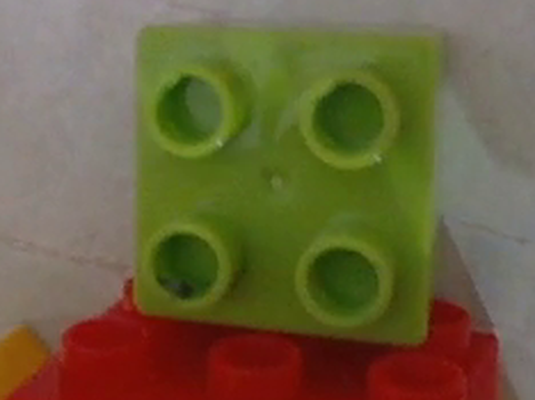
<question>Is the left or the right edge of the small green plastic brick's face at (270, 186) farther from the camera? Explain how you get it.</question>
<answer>Normal (right, down, forward): [-0.22, 0.21, -0.95]
Result: The left edge</answer>
